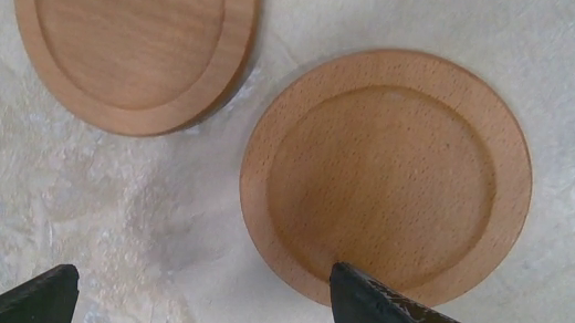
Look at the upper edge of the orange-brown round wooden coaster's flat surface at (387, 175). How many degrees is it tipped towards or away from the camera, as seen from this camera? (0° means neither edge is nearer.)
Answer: towards the camera by 14°
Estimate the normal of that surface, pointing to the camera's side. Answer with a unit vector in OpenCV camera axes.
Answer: (-0.14, 0.21, -0.97)
